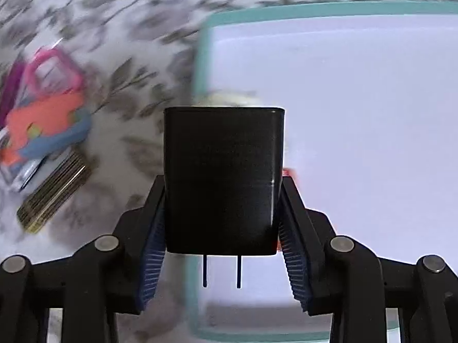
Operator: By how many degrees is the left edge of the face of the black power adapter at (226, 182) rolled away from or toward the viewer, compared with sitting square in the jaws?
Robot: Away from the viewer by 3 degrees.
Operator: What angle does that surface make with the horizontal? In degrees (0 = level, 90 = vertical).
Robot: 23 degrees.
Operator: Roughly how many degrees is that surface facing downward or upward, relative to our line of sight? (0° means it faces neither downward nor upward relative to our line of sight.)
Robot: Downward by 7 degrees.
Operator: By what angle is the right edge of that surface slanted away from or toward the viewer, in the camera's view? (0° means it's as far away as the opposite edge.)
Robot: Toward the viewer by 2 degrees.
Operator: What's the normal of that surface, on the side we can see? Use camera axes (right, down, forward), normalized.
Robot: [-0.03, 0.09, -1.00]
